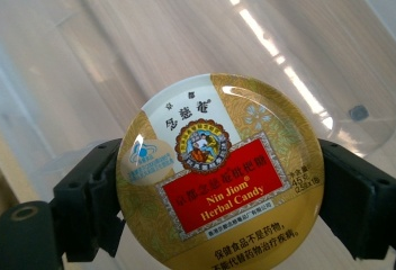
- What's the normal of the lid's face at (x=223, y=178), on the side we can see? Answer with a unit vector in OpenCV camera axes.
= (0.00, -0.01, -1.00)
